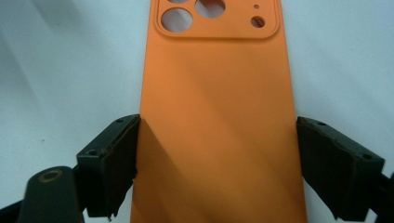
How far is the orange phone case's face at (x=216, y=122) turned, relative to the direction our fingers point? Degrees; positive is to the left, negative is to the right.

2

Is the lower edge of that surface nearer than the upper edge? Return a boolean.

true

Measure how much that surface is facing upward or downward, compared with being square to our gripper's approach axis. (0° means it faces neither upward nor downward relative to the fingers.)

33 deg up

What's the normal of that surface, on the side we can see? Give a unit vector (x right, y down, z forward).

(-0.02, -0.26, -0.97)

